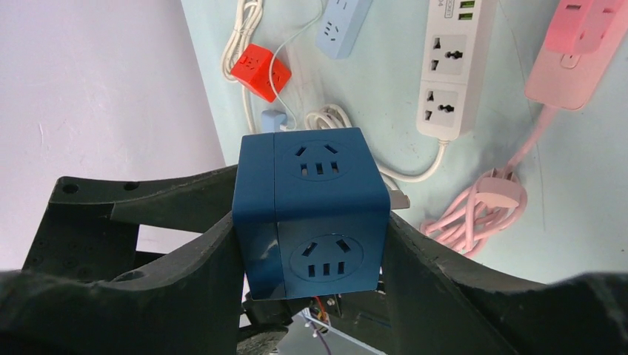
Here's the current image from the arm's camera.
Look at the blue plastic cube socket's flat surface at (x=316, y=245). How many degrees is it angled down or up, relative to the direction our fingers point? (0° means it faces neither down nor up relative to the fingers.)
16 degrees up

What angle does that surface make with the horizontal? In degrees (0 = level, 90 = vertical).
55 degrees

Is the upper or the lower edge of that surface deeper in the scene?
Lower

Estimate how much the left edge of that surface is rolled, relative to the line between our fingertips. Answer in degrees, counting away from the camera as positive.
-6

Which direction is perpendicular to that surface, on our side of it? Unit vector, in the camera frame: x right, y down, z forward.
(0.09, 0.56, -0.82)

